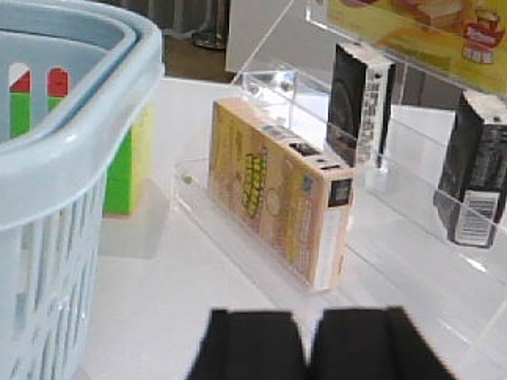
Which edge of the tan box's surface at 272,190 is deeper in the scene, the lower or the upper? lower
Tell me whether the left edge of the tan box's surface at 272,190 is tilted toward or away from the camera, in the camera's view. away
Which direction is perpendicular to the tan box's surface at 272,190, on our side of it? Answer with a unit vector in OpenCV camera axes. [-0.87, 0.12, -0.49]
